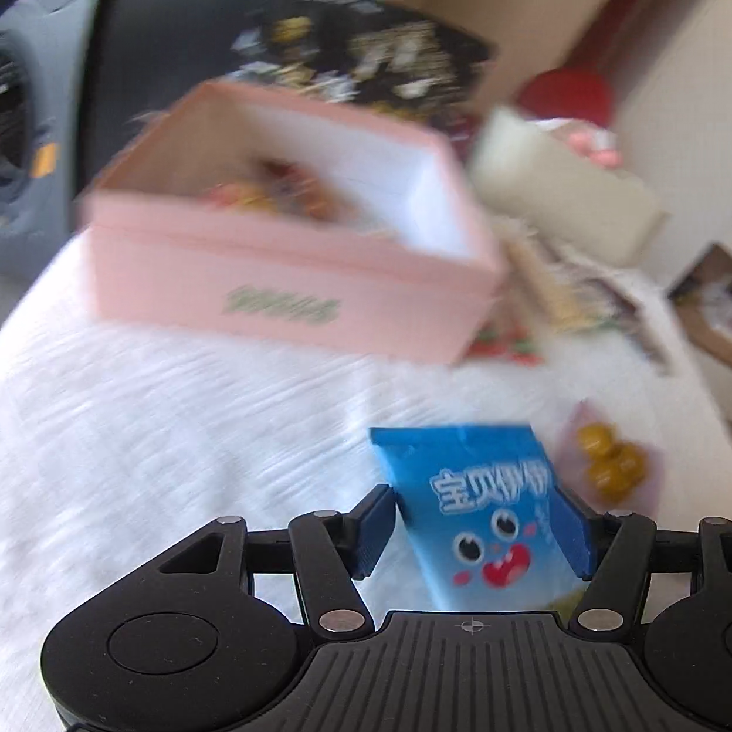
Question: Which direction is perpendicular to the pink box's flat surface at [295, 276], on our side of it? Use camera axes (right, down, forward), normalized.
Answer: x=0.09, y=0.73, z=-0.68

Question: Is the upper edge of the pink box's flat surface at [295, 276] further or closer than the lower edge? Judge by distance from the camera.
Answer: Closer

